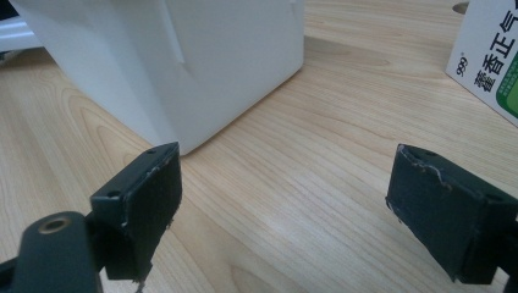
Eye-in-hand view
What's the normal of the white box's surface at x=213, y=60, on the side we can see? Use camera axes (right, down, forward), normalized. (0.73, 0.42, -0.54)
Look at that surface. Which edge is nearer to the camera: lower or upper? the upper edge
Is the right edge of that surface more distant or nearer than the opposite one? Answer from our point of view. more distant
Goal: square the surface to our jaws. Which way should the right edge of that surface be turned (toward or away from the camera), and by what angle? turn it toward the camera by 47 deg
